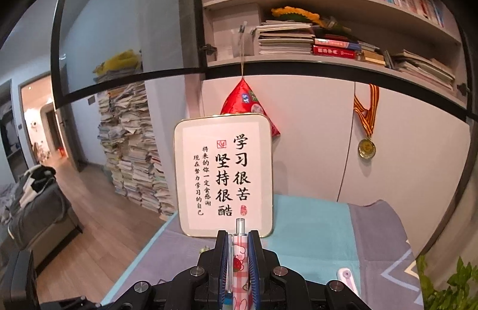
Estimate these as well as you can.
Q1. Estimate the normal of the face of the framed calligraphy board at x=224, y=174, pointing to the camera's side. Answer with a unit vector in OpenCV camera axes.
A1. (-0.08, -0.04, -1.00)

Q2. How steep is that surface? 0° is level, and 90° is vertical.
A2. 65°

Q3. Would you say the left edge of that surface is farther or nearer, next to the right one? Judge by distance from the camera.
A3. farther

